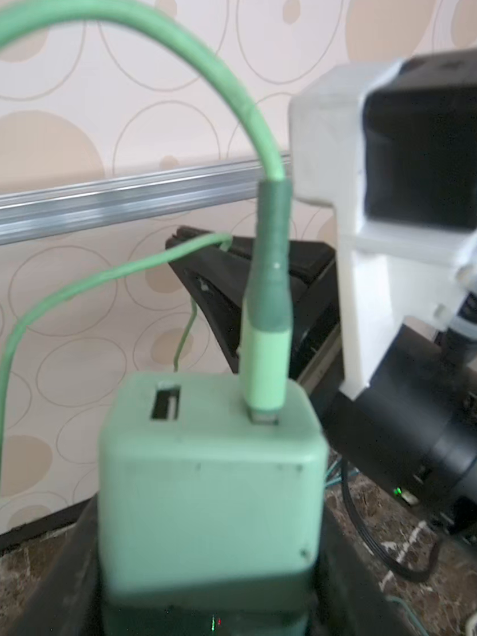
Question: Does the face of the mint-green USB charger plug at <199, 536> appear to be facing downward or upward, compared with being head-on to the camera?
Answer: down

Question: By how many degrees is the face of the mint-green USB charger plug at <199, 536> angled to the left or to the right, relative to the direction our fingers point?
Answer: 0 deg

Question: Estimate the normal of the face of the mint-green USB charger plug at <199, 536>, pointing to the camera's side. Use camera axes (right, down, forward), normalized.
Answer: [0.10, 0.28, -0.96]

